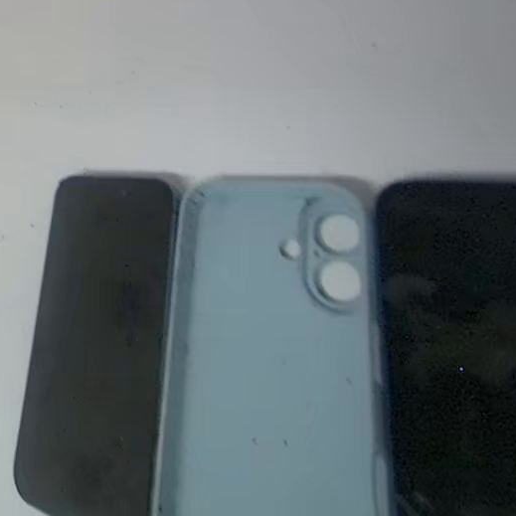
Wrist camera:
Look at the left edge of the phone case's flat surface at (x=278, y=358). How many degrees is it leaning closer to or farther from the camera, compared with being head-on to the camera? farther by 28°
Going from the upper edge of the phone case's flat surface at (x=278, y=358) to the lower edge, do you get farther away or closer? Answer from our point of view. closer
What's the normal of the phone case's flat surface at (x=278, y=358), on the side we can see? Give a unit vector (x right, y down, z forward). (-0.46, -0.32, -0.83)
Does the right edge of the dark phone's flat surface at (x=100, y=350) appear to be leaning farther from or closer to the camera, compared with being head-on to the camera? closer
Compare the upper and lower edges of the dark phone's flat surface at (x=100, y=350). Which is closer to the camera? lower
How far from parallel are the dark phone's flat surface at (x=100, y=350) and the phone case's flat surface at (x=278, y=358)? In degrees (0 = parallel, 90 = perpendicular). 1°
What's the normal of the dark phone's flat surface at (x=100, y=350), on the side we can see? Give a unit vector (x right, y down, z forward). (-0.46, -0.29, -0.84)
